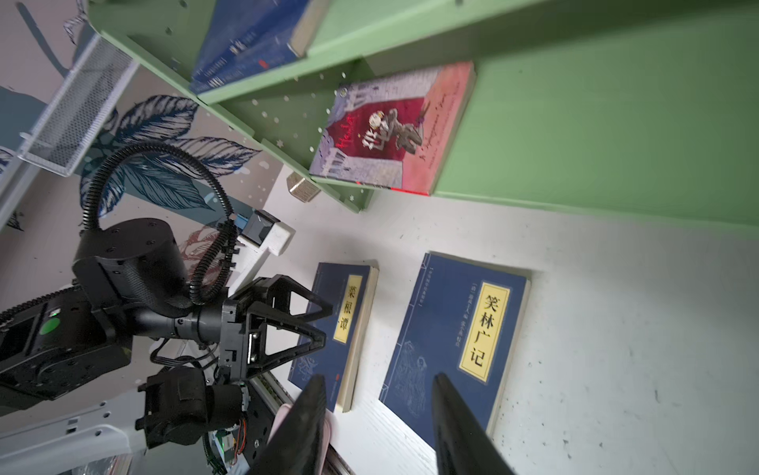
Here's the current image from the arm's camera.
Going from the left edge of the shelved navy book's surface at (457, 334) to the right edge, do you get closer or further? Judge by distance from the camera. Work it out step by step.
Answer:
Normal (right, down, forward): x=-0.60, y=-0.38, z=-0.70
Result: Closer.
